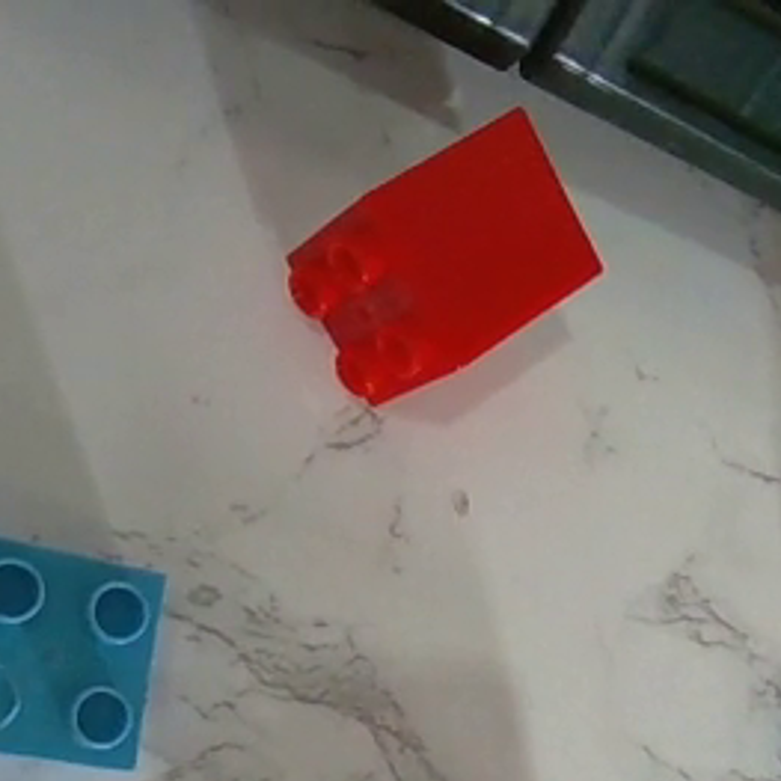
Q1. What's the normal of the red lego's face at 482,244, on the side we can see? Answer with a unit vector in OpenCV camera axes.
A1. x=0.45, y=-0.21, z=-0.87

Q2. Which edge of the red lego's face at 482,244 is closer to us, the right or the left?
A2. the left edge

